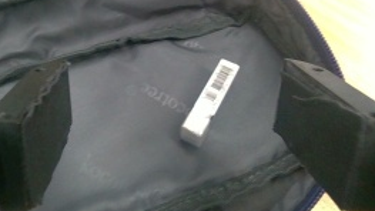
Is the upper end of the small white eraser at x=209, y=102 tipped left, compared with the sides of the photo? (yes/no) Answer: No
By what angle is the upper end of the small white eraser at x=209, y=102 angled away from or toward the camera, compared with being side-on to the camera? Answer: Away by 23°
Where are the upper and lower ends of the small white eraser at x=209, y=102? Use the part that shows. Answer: x=231, y=61 and x=187, y=142
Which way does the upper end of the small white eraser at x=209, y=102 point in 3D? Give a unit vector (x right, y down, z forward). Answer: [0.47, -0.81, 0.34]
